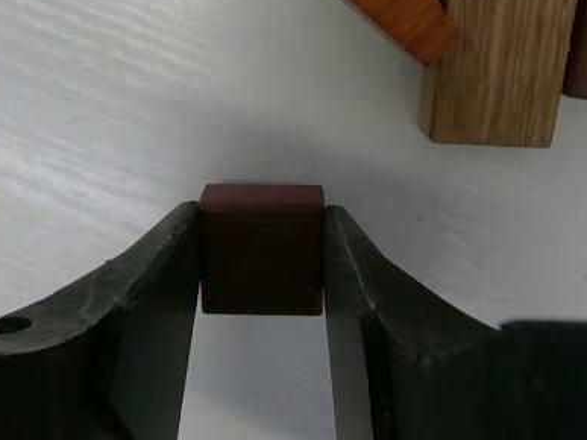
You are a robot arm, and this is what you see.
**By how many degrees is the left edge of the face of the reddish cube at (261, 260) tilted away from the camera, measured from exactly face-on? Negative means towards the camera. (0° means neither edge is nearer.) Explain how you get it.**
Normal (right, down, forward): (0.01, 0.39, -0.92)
Result: 3

